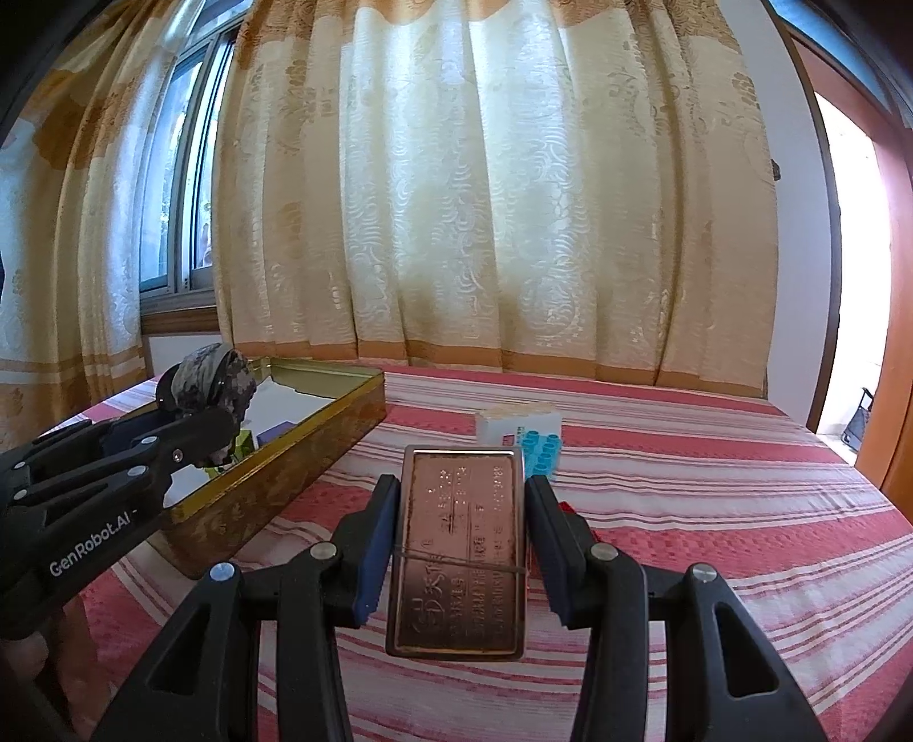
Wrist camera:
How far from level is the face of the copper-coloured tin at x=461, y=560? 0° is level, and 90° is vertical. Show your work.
Normal (right, down, forward): [-0.05, -0.69, -0.72]
Up: [0.03, -0.96, -0.28]
Result: 30 degrees
